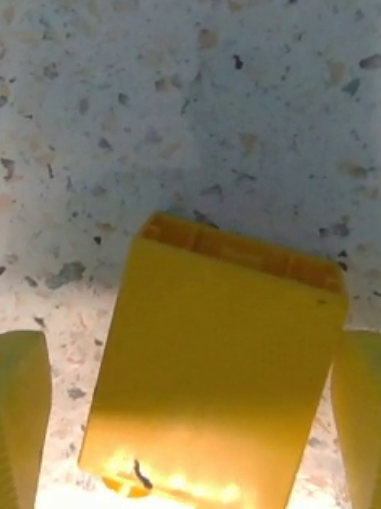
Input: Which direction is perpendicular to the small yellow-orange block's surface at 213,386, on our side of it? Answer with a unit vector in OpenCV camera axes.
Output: (-0.13, 0.27, -0.96)
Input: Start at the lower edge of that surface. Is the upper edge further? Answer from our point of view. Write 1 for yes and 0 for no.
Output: 0
